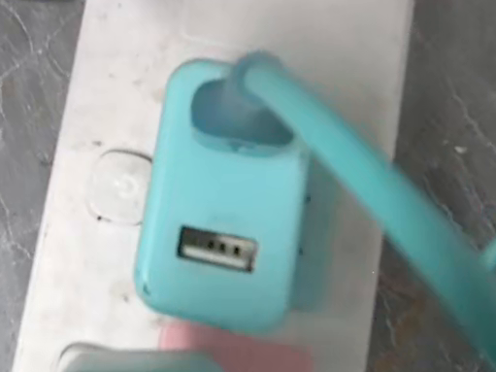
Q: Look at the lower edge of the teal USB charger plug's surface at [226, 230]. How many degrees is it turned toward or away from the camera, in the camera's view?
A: 6 degrees away
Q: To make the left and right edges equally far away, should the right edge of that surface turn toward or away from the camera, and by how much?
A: turn it 1 degree toward the camera
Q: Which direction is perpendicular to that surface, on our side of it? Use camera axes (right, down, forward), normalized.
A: x=0.05, y=0.05, z=-1.00
